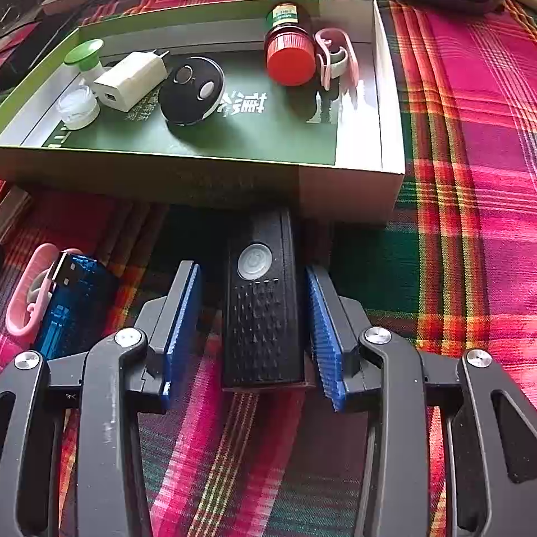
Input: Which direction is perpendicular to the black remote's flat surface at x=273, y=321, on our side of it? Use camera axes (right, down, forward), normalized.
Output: [-0.24, -0.39, -0.89]
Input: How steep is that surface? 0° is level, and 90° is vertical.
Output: 7°
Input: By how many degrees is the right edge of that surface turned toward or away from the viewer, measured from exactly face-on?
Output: toward by 13°
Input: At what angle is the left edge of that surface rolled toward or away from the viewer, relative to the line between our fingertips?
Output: away by 17°
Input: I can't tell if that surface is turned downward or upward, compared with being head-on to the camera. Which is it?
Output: up
